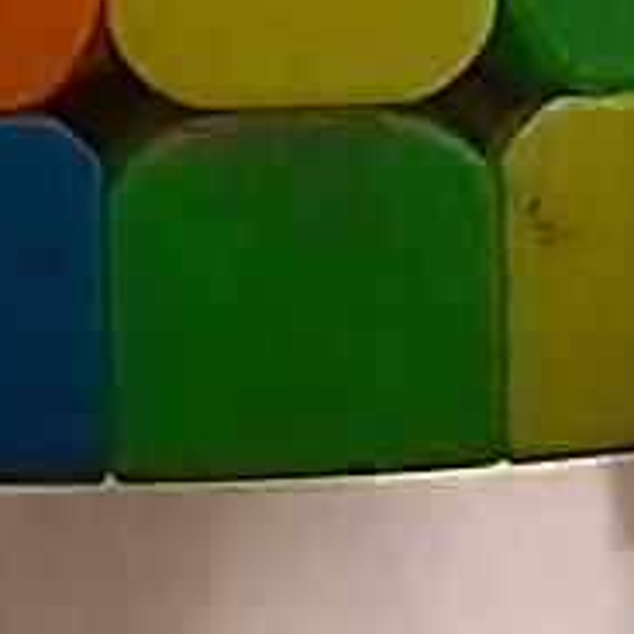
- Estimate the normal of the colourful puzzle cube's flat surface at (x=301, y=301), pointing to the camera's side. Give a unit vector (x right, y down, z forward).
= (0.08, 0.17, -0.98)
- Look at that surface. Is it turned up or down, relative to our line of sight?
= down
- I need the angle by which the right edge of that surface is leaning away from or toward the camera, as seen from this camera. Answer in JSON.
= {"direction": "away", "degrees": 4}
